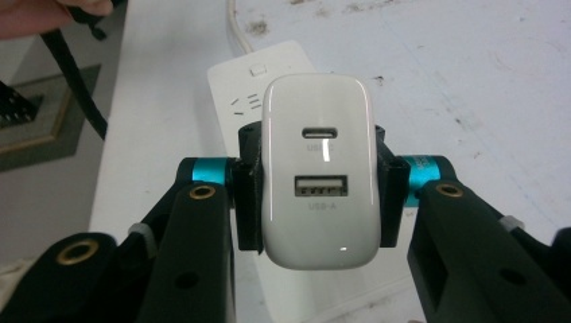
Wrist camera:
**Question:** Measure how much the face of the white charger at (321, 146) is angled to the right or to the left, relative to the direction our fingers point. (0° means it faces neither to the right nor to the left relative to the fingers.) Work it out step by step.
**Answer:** Normal (right, down, forward): x=-0.08, y=-0.26, z=-0.96
Fingers: x=-0.01, y=-0.31, z=0.95
Result: left by 6 deg

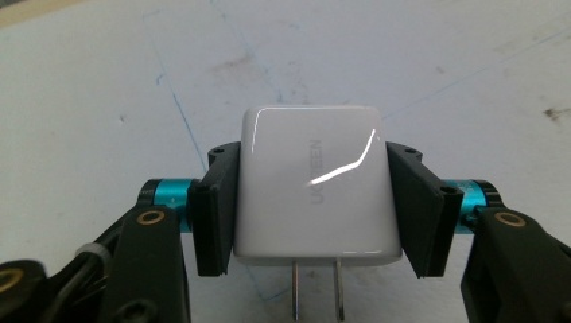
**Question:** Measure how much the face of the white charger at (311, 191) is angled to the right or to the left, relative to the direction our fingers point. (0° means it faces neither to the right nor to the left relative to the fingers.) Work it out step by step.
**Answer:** Normal (right, down, forward): x=0.01, y=-0.43, z=-0.90
Fingers: x=0.00, y=-0.30, z=0.95
Result: right by 1 deg

